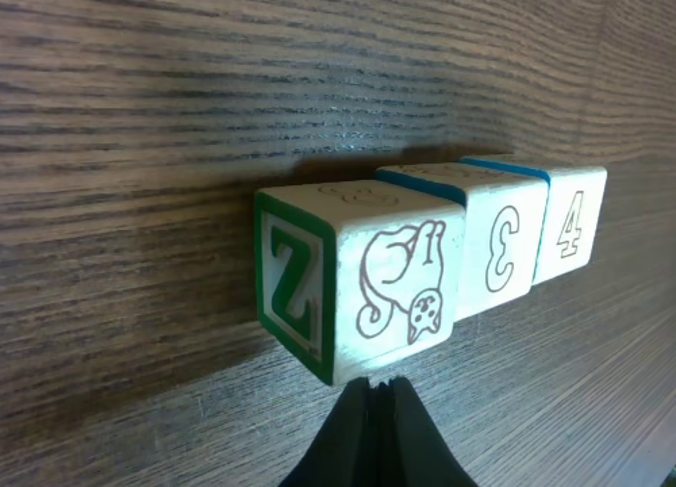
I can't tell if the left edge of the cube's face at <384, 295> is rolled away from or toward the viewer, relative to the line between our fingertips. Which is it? toward
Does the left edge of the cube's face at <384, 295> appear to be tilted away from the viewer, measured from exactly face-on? no
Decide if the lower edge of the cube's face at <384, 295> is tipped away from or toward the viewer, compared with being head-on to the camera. away
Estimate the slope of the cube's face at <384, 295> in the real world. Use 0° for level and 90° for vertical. 0 degrees
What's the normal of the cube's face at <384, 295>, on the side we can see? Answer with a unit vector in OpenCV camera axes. x=0.55, y=0.27, z=-0.79
